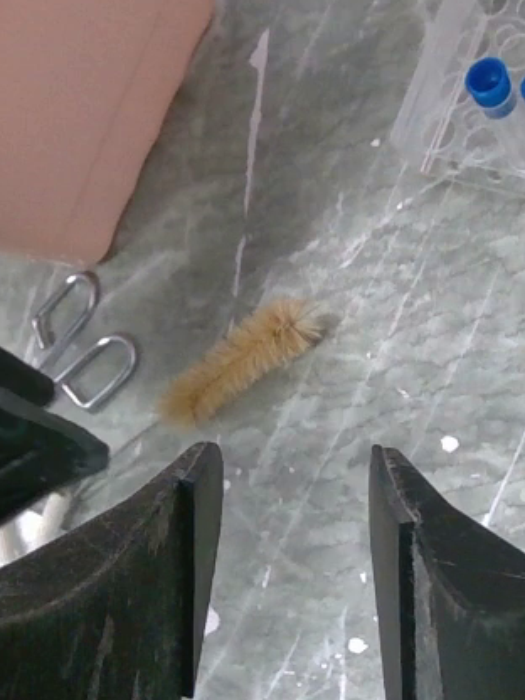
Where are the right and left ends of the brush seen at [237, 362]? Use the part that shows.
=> [310, 306] and [163, 420]
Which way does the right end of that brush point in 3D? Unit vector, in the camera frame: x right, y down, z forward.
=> (0.74, -0.57, -0.36)
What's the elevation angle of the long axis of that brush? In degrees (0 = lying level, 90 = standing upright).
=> 1 degree
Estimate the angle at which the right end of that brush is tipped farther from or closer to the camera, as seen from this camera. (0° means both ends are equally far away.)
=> closer by 23 degrees
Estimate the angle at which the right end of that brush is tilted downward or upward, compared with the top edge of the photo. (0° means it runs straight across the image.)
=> up by 38 degrees
